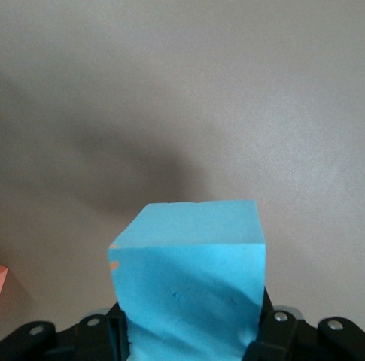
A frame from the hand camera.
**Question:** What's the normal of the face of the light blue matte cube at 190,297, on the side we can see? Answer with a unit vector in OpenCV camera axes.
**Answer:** (-0.14, 0.25, -0.96)

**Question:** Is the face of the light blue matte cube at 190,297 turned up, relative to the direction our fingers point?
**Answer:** nope

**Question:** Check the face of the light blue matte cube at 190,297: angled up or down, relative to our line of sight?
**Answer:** down

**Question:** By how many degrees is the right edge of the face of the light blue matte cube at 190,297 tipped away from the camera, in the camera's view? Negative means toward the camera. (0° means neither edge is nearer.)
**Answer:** -7

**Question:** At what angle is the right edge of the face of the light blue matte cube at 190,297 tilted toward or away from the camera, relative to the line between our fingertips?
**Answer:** 2° toward

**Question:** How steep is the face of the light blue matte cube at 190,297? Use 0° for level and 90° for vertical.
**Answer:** 5°

